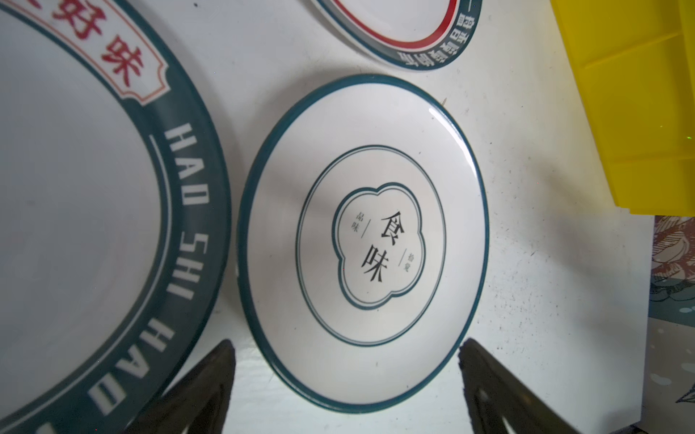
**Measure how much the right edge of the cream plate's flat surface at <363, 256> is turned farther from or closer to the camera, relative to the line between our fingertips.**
Farther by 29 deg

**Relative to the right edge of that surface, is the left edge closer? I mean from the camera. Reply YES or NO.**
YES

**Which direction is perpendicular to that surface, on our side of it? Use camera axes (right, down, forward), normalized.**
(0.49, 0.03, -0.87)

